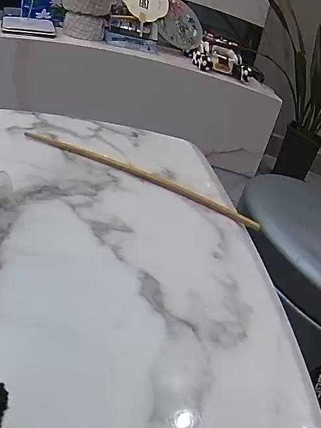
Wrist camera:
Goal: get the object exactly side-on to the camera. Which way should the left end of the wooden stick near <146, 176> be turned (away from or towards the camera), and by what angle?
turn it towards the camera by 7 deg
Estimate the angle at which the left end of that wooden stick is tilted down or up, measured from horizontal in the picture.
up by 22 deg
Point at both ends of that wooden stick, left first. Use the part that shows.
<24, 134> and <263, 231>
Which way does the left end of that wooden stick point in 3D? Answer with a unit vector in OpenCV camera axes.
x=-0.92, y=-0.38, z=0.07
